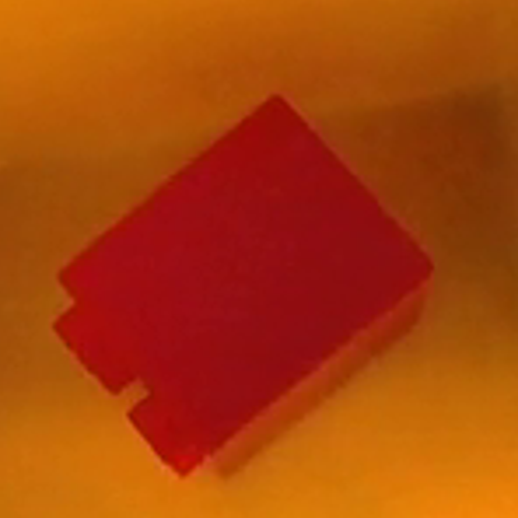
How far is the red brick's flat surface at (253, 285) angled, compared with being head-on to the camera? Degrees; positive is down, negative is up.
-11
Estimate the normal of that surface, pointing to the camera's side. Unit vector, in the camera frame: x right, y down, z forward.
(-0.06, -0.22, -0.97)
